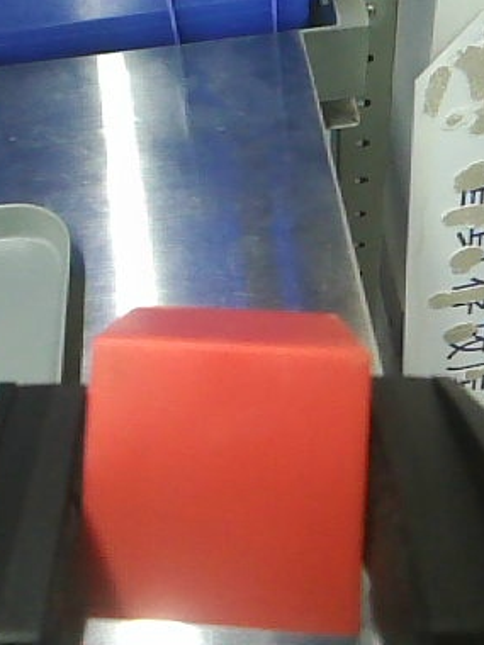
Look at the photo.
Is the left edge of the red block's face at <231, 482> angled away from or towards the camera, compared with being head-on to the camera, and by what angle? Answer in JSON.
{"direction": "towards", "degrees": 1}
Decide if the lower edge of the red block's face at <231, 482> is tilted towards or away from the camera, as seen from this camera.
Away
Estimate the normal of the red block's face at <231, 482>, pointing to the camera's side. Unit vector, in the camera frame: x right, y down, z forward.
(0.02, 0.17, -0.98)
